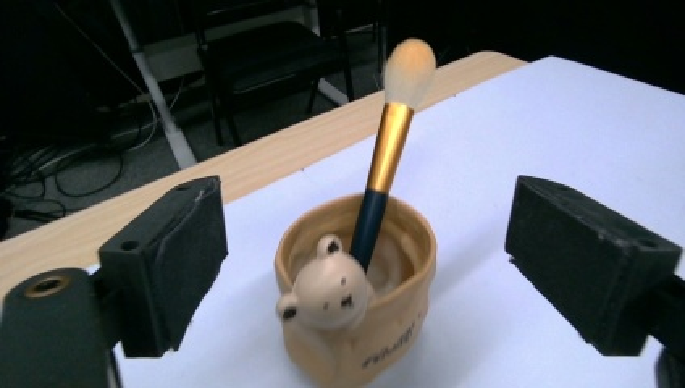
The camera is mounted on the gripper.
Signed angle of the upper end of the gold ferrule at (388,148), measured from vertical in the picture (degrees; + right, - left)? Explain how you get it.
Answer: Ends: upper (400,104); lower (377,191)
Result: 14
